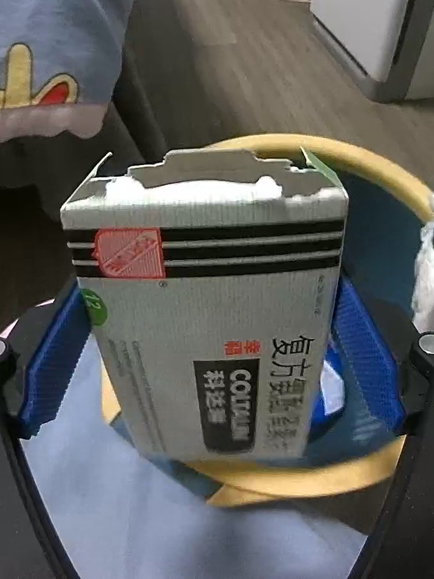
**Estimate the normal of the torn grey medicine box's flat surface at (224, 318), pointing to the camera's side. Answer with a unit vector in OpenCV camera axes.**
(0.01, 0.55, -0.84)

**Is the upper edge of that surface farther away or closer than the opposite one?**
closer

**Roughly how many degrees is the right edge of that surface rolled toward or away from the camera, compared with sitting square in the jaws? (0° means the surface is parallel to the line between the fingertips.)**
0 degrees

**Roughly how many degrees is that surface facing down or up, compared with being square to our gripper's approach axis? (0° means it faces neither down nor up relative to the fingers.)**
0 degrees

